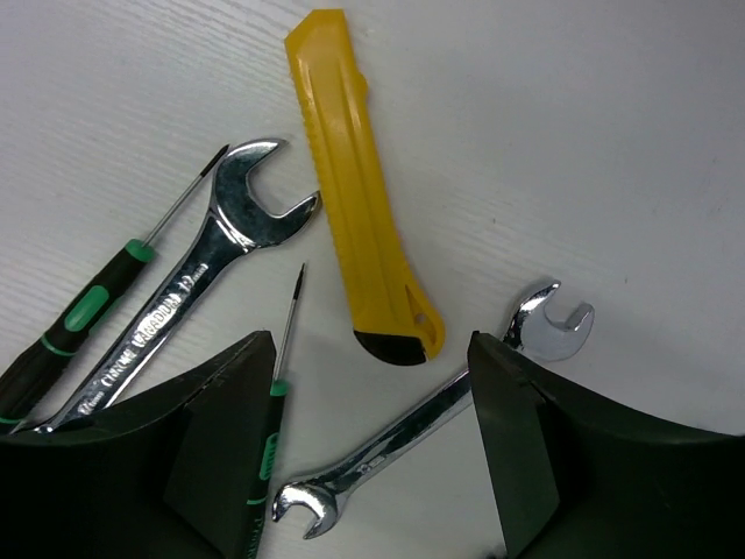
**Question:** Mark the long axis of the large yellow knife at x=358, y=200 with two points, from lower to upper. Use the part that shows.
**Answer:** x=402, y=367 and x=309, y=12

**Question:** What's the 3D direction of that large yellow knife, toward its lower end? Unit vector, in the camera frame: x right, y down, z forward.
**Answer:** x=0.25, y=0.95, z=0.16

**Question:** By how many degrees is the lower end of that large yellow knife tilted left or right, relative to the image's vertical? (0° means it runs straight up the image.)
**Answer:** 15° right

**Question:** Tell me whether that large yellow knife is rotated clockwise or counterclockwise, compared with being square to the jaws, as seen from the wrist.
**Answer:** counterclockwise

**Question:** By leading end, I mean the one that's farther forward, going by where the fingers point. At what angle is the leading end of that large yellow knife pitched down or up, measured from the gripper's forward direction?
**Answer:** 50° up

